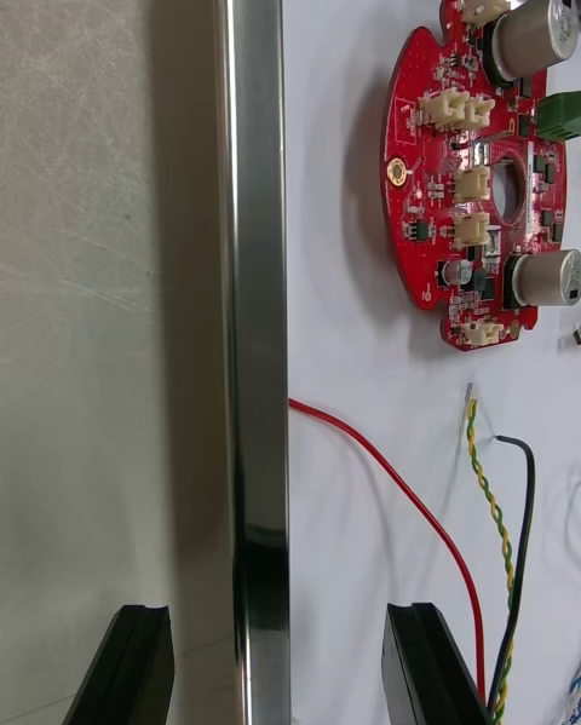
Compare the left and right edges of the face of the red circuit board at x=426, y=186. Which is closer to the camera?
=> Left
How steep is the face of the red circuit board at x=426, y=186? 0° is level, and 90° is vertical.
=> 3 deg
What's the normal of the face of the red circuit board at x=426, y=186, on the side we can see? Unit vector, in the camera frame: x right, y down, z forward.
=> x=0.52, y=0.10, z=-0.85
